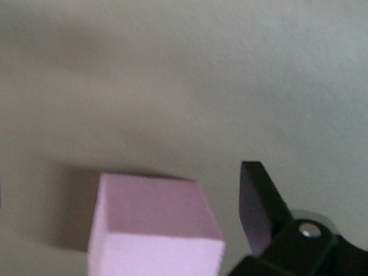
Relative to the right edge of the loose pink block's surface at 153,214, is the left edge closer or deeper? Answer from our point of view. closer
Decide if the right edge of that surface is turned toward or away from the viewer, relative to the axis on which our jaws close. away
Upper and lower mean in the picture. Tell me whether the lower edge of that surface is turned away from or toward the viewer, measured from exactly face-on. toward
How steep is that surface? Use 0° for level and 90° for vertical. 90°
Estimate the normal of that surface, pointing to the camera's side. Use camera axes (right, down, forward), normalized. x=0.19, y=-0.90, z=-0.38
